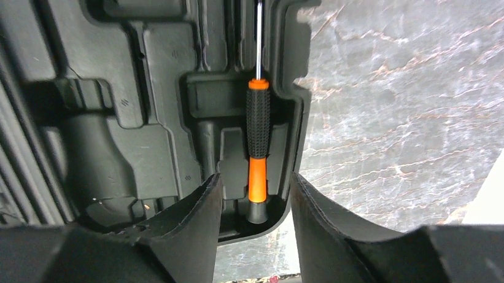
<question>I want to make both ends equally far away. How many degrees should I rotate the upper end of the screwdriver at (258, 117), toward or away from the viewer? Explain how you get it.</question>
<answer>Ends: upper (259, 0); lower (257, 223)
Axis, lower to upper (right, down, forward): x=0.00, y=-0.91, z=-0.41
Result: turn it 23° away from the viewer</answer>
